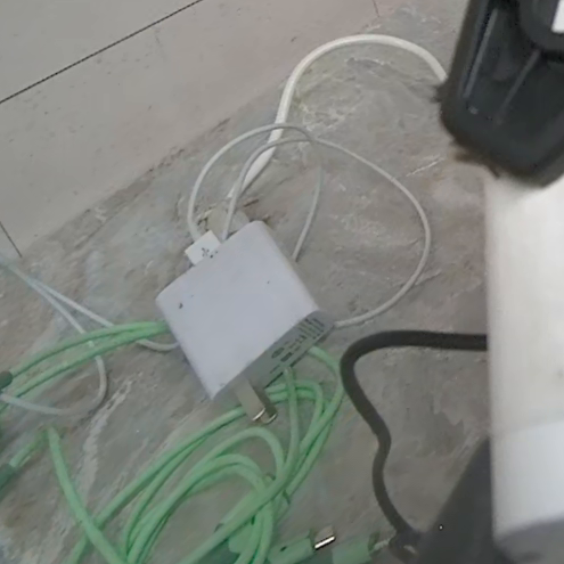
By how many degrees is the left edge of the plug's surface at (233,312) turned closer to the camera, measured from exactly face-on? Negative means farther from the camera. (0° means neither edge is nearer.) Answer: -22
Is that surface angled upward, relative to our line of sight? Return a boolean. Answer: True
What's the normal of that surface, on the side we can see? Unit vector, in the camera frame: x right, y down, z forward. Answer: [-0.31, -0.30, -0.90]
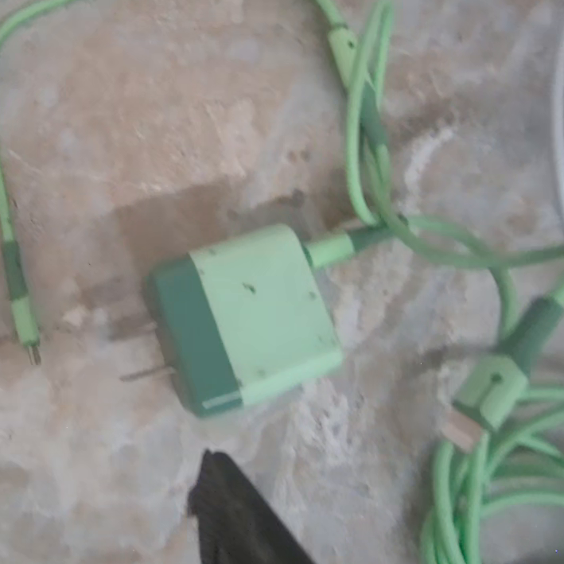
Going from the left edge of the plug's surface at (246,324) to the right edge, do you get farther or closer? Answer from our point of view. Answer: Farther.
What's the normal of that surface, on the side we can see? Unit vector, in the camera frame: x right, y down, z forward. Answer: [0.36, -0.08, -0.93]
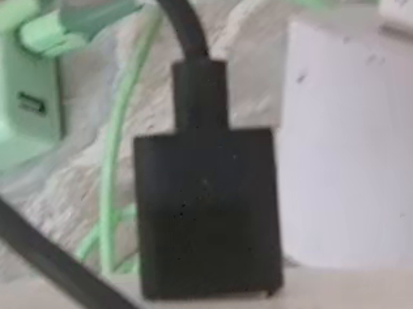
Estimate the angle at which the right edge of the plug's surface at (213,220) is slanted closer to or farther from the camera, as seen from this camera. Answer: Closer by 6 degrees.
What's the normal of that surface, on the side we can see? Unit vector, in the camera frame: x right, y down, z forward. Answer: [-0.10, -0.18, -0.98]
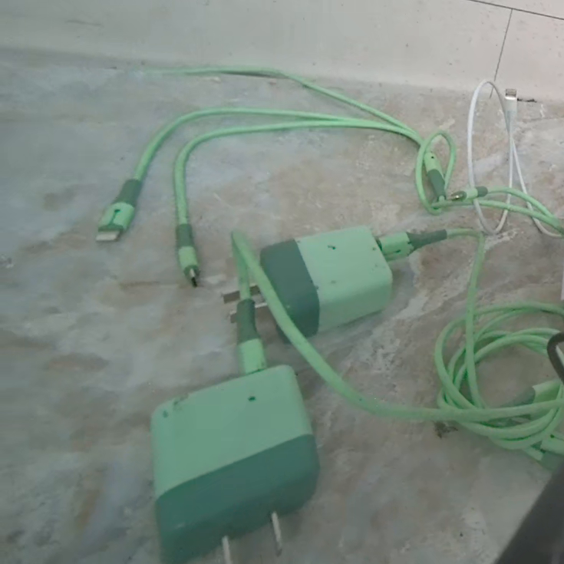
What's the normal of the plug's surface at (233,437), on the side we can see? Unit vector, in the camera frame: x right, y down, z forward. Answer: [0.01, -0.64, -0.76]
